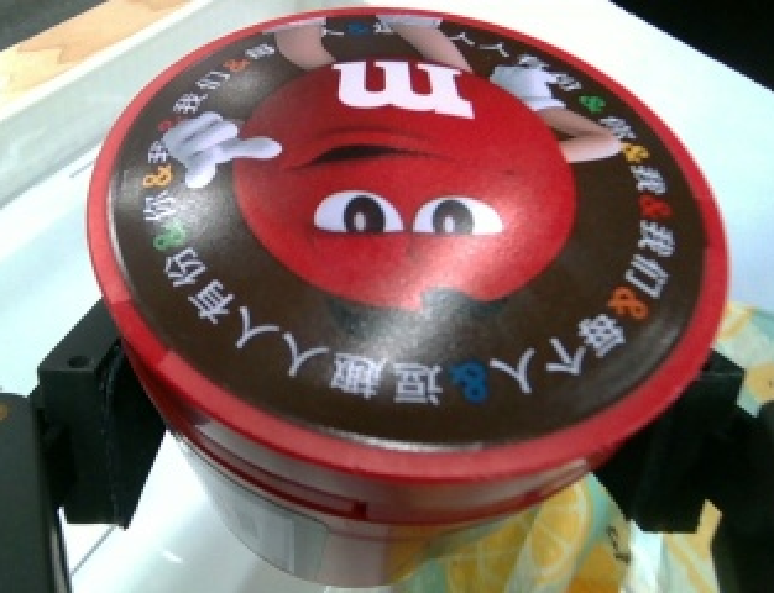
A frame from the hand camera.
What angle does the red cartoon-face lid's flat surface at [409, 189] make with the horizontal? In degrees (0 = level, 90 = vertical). 10 deg.
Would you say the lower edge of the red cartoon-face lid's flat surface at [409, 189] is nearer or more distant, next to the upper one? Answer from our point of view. Nearer.
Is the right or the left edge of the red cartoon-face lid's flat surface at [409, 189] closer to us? Left.
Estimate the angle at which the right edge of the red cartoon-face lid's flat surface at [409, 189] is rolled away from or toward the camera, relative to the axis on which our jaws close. 1 deg away.
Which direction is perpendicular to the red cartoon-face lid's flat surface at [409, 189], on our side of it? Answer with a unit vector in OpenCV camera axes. (0.15, -0.52, -0.84)
